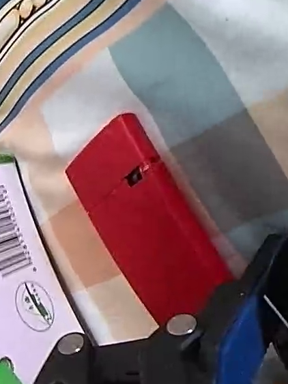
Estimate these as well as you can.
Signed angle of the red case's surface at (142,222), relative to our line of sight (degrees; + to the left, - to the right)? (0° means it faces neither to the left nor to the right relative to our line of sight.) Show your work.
Normal (right, down, forward): x=-0.59, y=0.24, z=-0.77
Result: 38
